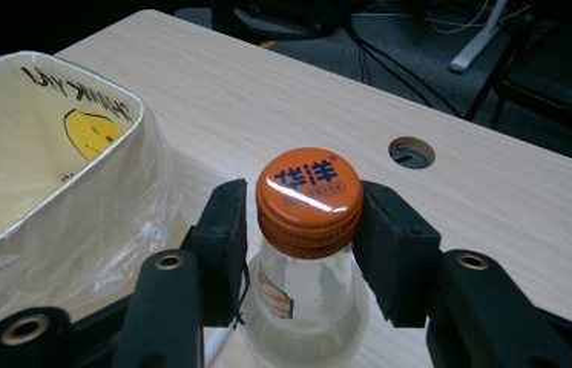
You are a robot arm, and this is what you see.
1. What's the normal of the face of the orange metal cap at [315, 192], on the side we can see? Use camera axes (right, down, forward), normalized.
[0.04, -0.69, -0.73]
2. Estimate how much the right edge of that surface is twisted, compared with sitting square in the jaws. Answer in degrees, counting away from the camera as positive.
0
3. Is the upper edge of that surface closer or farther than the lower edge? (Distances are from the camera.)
Farther.
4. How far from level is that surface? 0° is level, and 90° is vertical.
6°.
